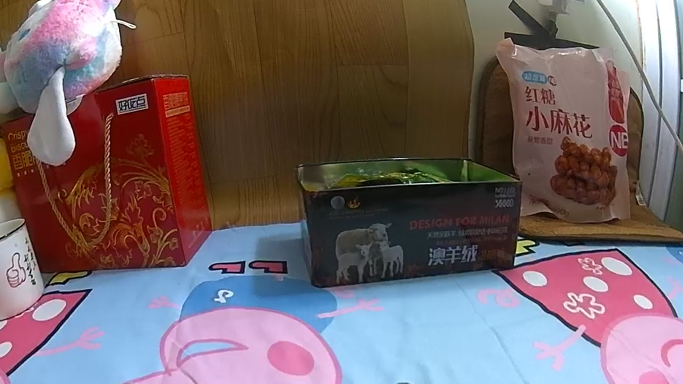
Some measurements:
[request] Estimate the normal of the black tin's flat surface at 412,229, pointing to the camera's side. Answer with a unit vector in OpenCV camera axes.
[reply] x=0.19, y=0.23, z=-0.95
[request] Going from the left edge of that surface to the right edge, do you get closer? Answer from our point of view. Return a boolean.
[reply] False
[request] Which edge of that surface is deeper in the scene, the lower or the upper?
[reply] Lower.
